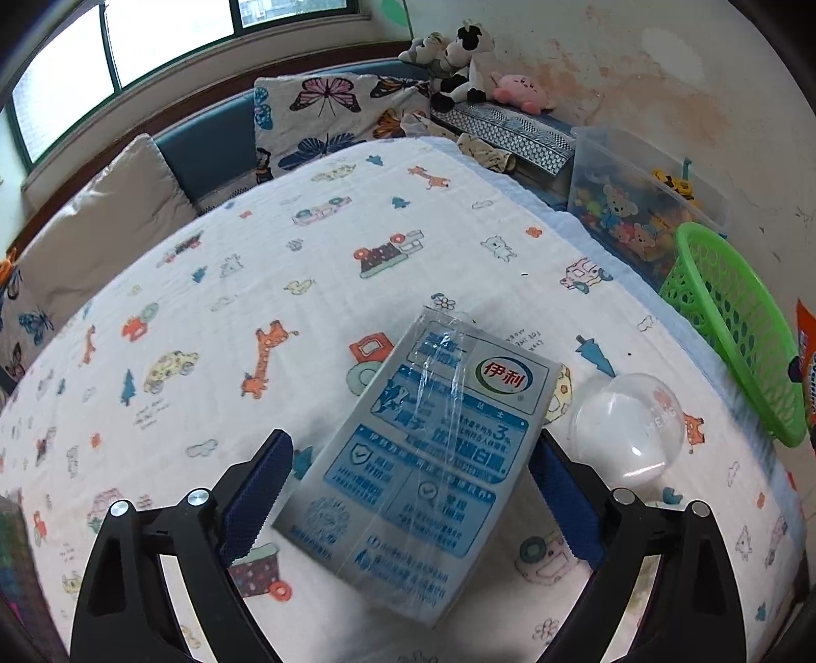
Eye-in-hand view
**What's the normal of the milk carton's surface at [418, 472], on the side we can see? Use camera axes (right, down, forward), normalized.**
x=-0.05, y=-0.59, z=-0.80

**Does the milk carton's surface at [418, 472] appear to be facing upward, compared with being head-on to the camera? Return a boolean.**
true

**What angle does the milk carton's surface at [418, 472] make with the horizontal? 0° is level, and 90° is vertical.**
1 deg

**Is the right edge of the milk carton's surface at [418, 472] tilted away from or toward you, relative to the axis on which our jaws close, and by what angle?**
toward by 4 deg

